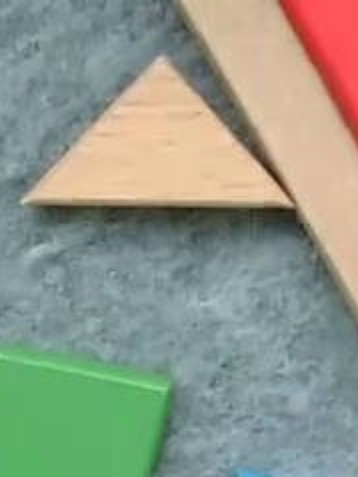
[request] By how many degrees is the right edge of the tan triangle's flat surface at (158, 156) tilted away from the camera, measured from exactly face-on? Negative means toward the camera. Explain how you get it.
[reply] Normal (right, down, forward): (0.06, 0.10, -0.99)
Result: 2
